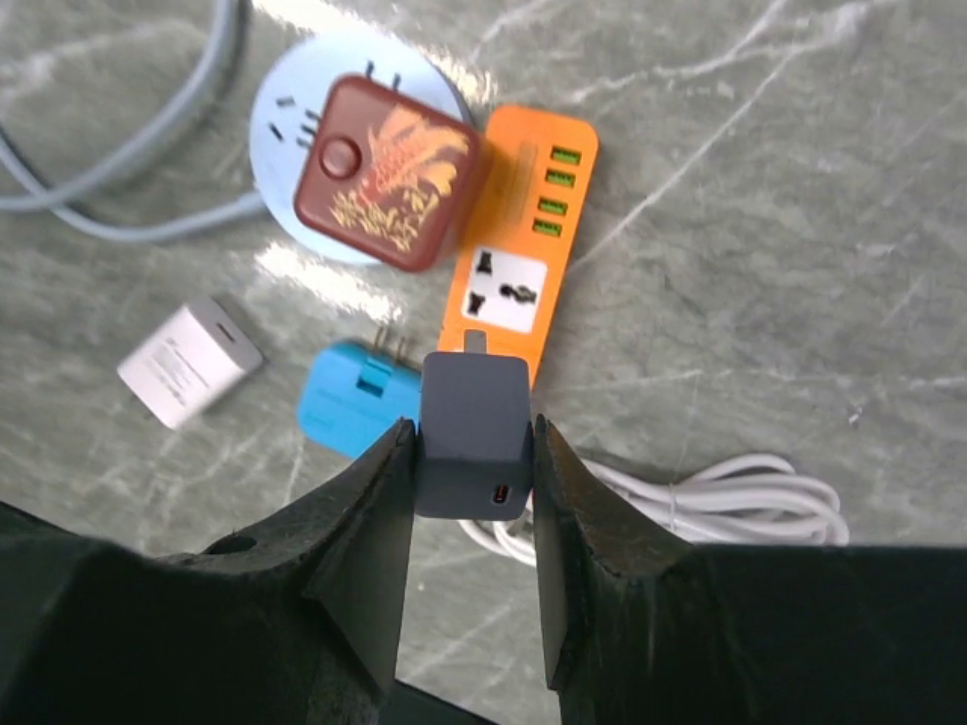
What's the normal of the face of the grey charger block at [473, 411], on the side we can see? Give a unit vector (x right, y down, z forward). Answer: [0.12, -0.59, -0.80]
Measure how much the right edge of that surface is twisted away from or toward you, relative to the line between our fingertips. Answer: 8 deg away from me
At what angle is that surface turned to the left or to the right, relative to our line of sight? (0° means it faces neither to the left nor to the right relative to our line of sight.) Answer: 7 deg to the right
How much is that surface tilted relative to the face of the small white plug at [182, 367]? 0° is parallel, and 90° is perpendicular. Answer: 54 deg
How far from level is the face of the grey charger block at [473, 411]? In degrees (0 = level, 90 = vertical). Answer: 55 deg
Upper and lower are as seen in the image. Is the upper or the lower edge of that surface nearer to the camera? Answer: the lower edge
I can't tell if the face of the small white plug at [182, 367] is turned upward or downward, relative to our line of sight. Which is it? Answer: downward
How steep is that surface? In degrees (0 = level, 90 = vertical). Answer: 1 deg
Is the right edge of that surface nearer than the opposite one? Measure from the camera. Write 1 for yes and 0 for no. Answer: 1
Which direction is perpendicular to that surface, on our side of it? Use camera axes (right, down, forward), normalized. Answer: [-0.12, 0.27, -0.96]
